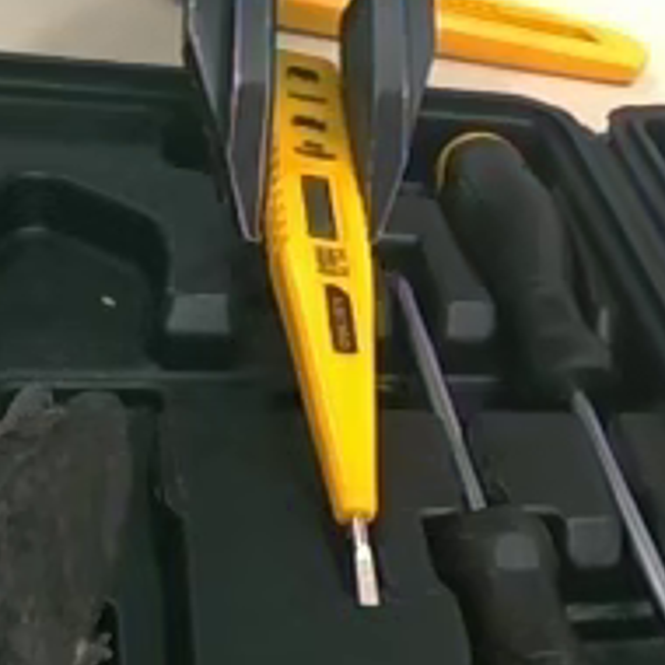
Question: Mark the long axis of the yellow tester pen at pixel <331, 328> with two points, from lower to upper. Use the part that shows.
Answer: <366, 605> and <297, 52>

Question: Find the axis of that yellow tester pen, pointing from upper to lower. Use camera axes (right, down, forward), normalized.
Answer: [0.10, 0.82, -0.56]

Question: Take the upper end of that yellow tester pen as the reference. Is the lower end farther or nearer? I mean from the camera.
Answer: Nearer

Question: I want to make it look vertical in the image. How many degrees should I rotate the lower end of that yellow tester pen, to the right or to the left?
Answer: Turn it left by 7°

